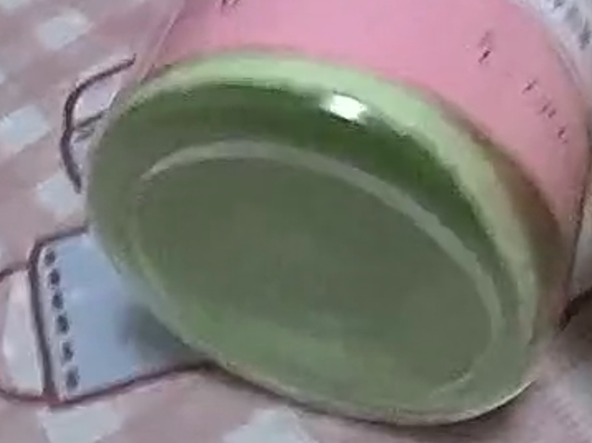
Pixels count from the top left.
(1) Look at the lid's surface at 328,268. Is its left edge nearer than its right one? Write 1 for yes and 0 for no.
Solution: 0
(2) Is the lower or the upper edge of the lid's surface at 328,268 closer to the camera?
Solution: upper
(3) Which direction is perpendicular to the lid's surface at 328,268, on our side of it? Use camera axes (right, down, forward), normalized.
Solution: x=-0.32, y=0.71, z=-0.63
